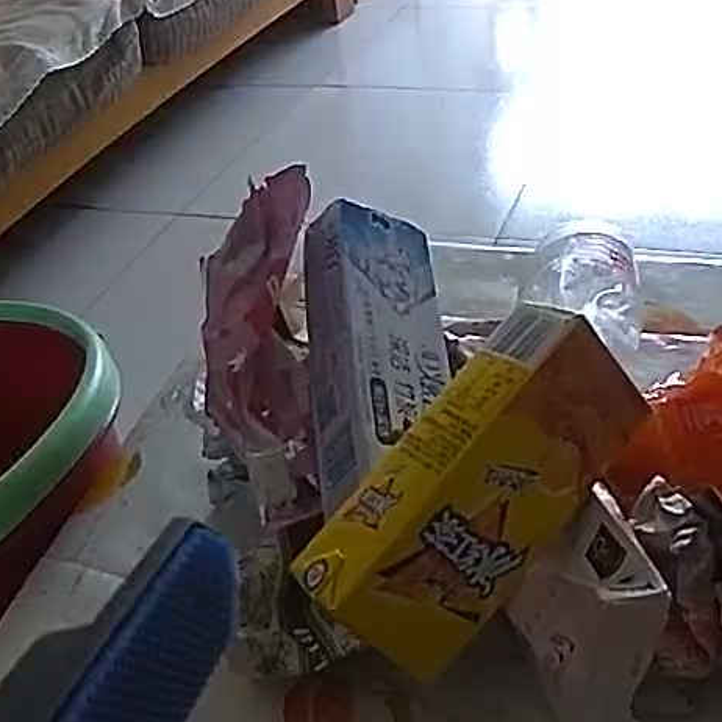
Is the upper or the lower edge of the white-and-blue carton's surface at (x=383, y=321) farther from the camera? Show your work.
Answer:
Normal (right, down, forward): x=0.48, y=-0.55, z=-0.68
Result: the upper edge
